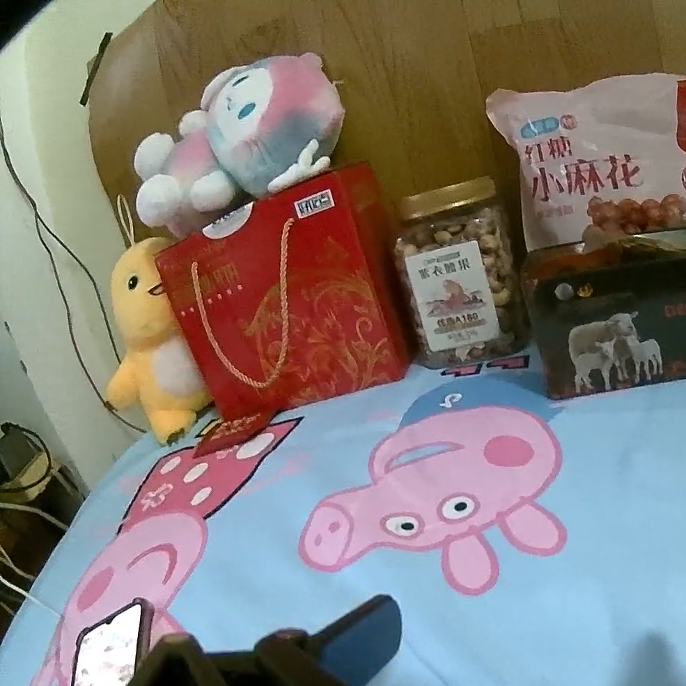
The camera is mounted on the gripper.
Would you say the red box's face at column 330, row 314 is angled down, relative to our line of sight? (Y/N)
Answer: Y
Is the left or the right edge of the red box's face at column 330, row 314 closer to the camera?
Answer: The right edge.
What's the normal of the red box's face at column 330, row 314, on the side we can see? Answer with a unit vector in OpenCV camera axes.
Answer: x=-0.25, y=0.38, z=-0.89
